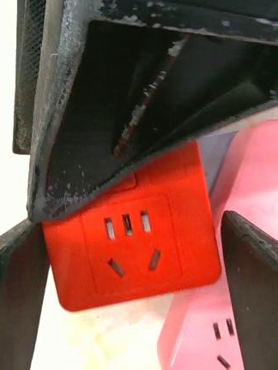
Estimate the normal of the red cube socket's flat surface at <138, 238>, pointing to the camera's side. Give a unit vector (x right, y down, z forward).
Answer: x=0.00, y=0.09, z=-1.00
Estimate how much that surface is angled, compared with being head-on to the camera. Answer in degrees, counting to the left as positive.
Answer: 0
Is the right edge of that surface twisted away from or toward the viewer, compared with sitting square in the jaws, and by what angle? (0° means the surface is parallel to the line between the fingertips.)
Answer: 1° away from the viewer
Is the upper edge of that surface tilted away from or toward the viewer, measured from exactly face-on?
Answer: toward the viewer
